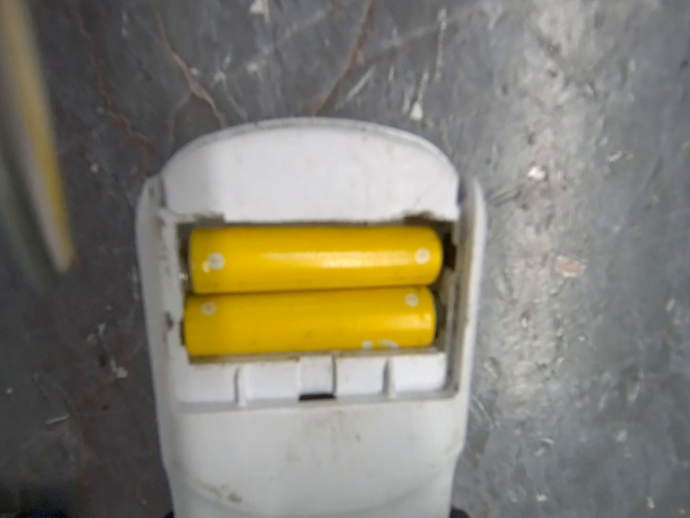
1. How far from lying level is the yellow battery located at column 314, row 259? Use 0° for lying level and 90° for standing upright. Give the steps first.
Ends: right column 442, row 255; left column 187, row 262
Axis, left to right (right, down, forward): x=0.99, y=-0.02, z=0.15
Up: x=0.05, y=0.18, z=-0.98
Result: 6 degrees
